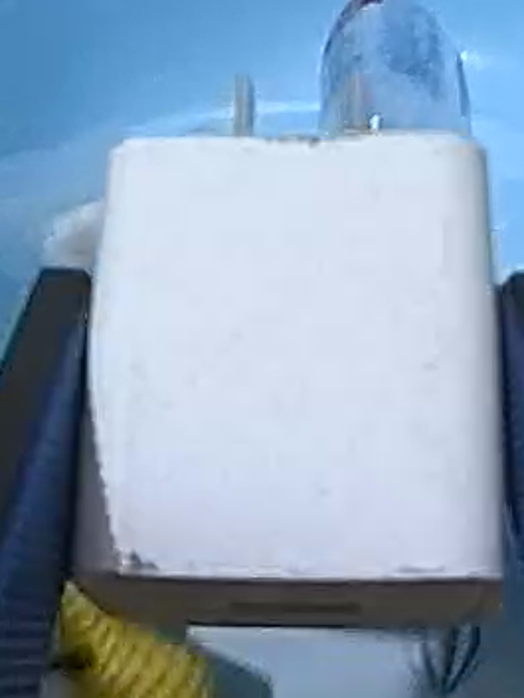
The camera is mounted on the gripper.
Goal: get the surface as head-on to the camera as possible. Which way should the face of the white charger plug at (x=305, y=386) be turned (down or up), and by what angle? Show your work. Normal (right, down, forward): (-0.08, -0.33, -0.94)
Result: turn it 17 degrees down
